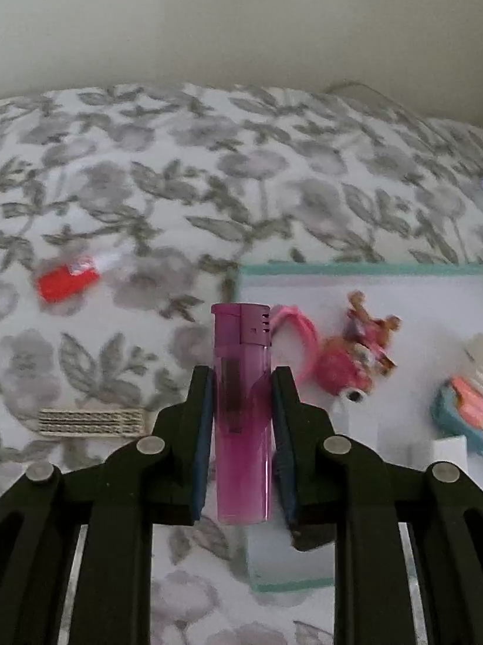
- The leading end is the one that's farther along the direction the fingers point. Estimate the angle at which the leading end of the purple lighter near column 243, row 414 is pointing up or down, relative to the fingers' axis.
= Up by 68 deg
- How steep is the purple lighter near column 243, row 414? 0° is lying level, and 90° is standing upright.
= 21 deg
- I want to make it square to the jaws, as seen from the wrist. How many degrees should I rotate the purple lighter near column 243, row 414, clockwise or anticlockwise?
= Turn it clockwise by 3 deg
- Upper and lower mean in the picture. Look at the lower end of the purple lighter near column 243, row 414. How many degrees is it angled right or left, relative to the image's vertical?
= Right by 2 deg
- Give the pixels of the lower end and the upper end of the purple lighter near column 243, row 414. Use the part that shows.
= column 247, row 524 and column 239, row 303
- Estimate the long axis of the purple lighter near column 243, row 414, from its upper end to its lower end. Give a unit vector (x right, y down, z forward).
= (0.04, 1.00, -0.01)
